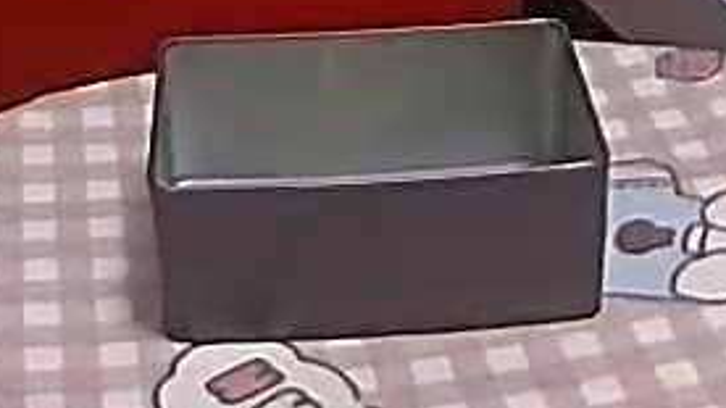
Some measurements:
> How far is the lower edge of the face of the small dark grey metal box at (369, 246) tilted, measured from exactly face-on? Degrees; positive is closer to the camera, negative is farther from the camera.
-38
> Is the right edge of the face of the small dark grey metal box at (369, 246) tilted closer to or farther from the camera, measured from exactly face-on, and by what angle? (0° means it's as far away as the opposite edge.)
5° farther
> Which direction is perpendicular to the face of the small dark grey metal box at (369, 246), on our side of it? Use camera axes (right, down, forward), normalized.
[0.06, 0.59, -0.80]
